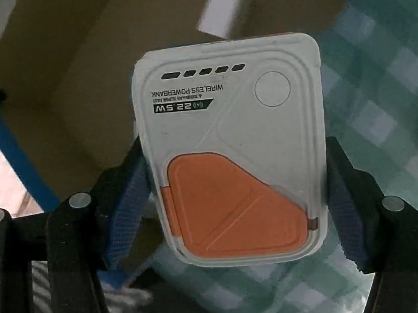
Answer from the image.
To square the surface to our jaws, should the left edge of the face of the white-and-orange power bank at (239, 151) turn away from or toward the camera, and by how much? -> Turn it 2° toward the camera
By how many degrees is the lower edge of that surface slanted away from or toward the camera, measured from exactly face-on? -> 18° away from the camera
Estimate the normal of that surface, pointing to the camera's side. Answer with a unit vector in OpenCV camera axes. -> (-0.12, 0.33, -0.94)
